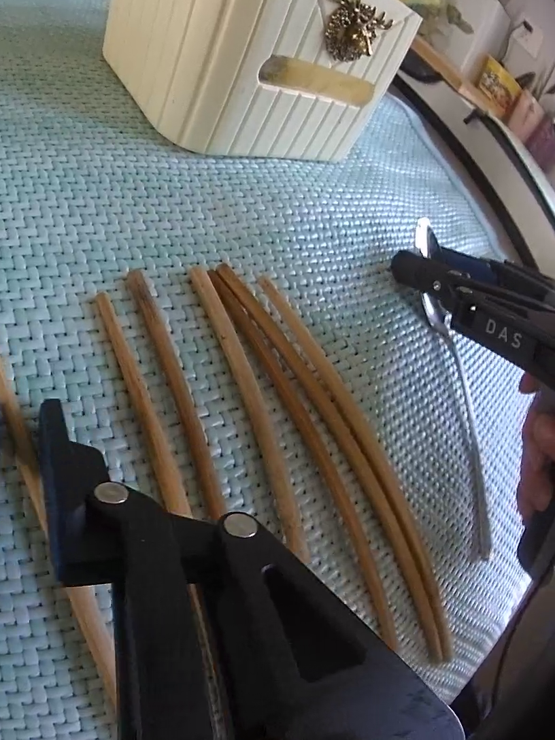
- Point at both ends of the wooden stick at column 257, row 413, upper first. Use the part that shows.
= column 193, row 267 and column 302, row 564
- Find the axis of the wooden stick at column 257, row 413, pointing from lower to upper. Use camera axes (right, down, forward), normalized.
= x=-0.42, y=-0.90, z=0.13
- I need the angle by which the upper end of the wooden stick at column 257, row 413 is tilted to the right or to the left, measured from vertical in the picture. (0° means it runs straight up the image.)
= To the left by 20 degrees
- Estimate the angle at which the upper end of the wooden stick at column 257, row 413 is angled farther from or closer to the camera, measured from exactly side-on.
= Farther from the camera by 4 degrees
